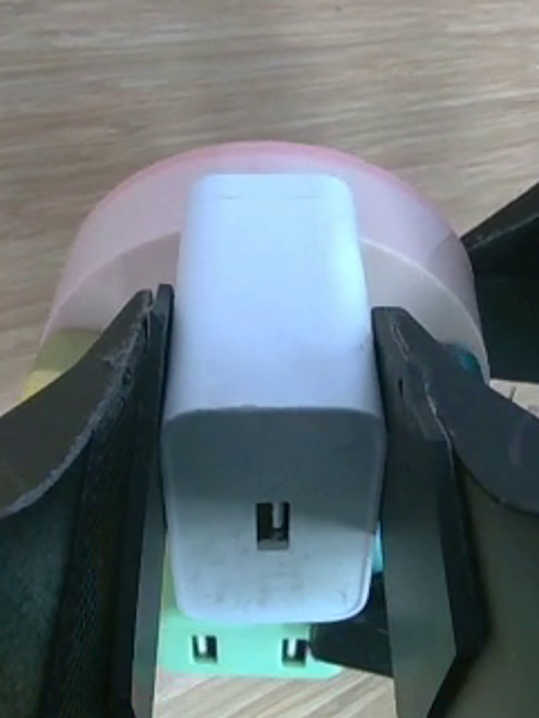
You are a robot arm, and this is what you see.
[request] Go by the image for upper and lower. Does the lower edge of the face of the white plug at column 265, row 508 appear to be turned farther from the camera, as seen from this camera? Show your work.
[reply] Normal (right, down, forward): x=0.02, y=0.66, z=-0.75
Result: Yes.
